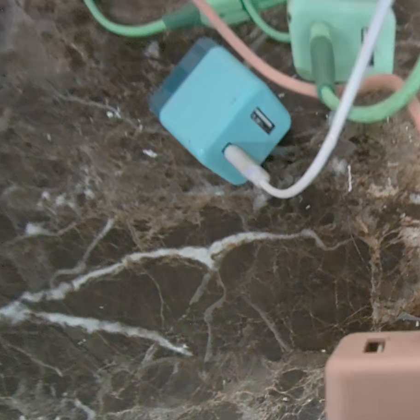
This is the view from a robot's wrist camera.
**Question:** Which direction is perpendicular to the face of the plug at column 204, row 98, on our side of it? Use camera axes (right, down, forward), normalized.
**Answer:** [-0.57, -0.19, -0.80]

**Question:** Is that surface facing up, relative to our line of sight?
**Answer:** yep

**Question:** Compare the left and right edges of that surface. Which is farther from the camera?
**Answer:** left

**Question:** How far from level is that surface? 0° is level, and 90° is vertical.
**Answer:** 3°

